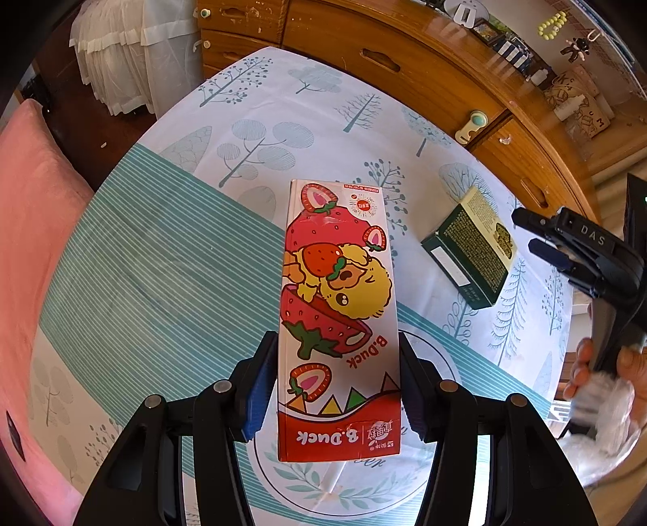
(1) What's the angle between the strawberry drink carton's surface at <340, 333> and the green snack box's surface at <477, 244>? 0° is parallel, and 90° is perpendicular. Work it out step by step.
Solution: Normal (right, down, forward): x=0.11, y=-0.41, z=-0.91
Other normal: x=0.14, y=-0.24, z=-0.96
Result: 11°
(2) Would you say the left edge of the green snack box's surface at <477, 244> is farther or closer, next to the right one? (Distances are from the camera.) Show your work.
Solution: Normal (right, down, forward): x=0.14, y=-0.24, z=-0.96
Result: closer
